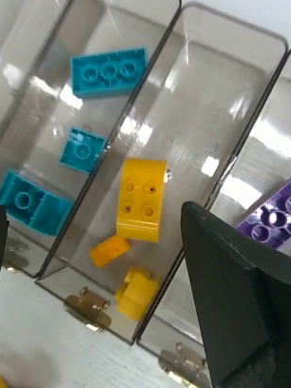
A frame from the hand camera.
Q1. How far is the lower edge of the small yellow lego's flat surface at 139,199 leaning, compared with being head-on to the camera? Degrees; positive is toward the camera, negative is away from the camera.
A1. 2

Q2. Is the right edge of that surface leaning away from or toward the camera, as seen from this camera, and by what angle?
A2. 7° toward.

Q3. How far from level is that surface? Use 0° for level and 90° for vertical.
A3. 1°.

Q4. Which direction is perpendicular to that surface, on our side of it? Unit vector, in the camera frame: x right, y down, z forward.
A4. x=-0.11, y=-0.04, z=-0.99

